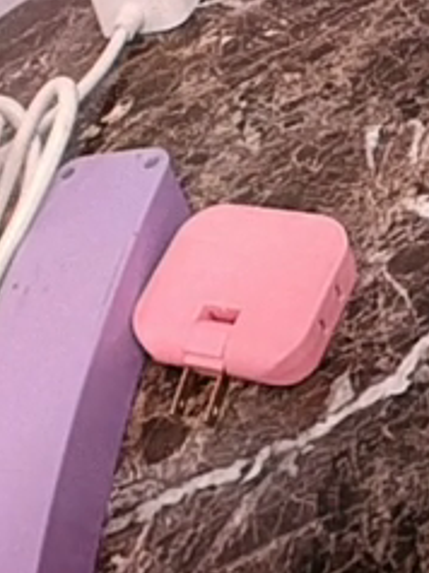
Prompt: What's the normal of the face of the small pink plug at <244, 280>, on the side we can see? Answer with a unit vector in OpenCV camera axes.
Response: (-0.36, -0.57, -0.74)

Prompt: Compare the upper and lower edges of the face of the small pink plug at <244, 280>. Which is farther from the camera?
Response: upper

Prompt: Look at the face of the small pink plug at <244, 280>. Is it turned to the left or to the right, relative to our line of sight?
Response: left

